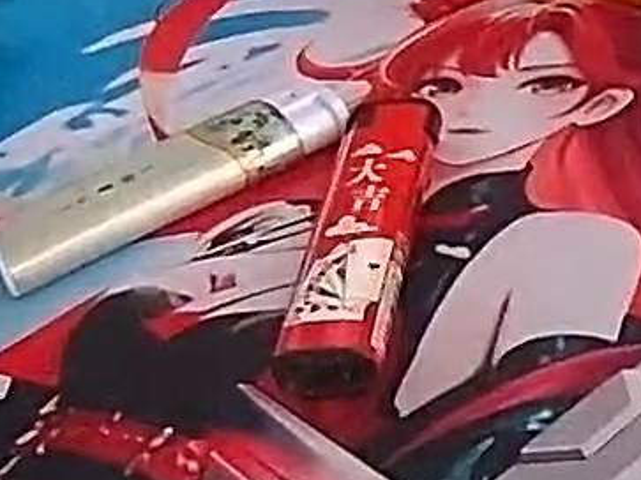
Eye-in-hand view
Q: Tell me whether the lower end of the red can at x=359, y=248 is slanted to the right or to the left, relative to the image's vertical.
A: to the left
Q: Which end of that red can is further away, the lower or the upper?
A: the upper end
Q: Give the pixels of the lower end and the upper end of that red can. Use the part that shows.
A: x=321, y=403 and x=403, y=94
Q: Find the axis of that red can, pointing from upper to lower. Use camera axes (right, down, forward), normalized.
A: x=-0.19, y=0.60, z=-0.77
